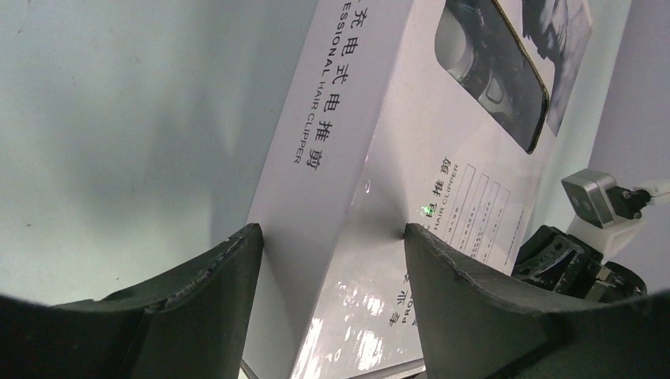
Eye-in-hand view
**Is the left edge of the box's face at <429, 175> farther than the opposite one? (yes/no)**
No.

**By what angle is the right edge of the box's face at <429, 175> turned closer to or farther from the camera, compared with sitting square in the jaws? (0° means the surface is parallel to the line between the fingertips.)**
Farther by 41 degrees.

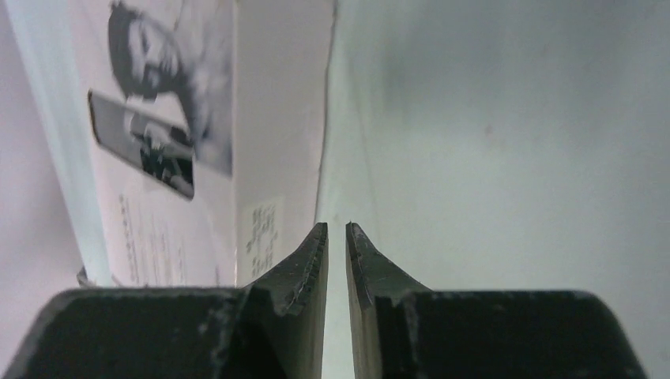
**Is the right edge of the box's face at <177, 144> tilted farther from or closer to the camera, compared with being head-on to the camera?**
Closer.

